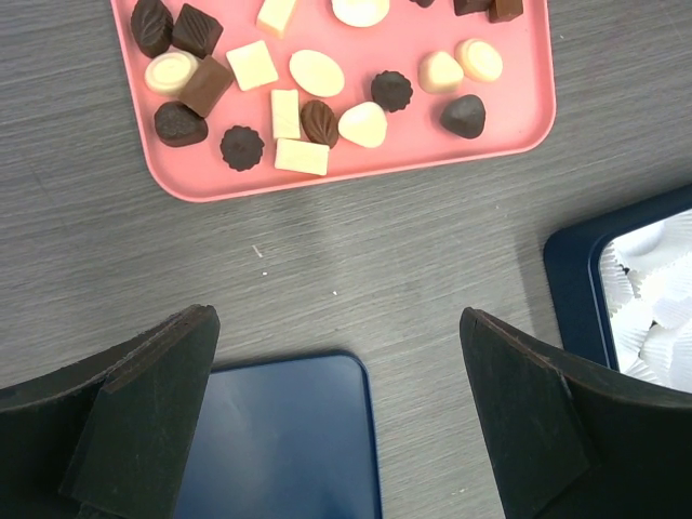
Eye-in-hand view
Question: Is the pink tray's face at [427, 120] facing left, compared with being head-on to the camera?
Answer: No.

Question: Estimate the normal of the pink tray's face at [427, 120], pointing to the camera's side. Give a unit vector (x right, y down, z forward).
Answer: (0.16, 0.12, -0.98)

